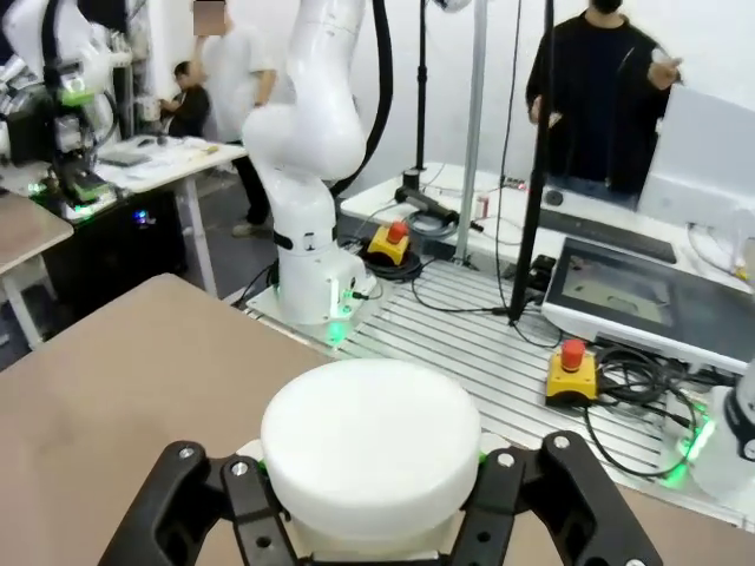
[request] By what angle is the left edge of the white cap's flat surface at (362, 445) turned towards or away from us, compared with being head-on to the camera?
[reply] 7° away
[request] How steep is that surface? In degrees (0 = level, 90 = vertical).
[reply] 7°
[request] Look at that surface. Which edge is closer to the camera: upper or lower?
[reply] Lower
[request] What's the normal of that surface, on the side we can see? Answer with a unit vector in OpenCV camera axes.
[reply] [-0.07, -0.88, -0.47]
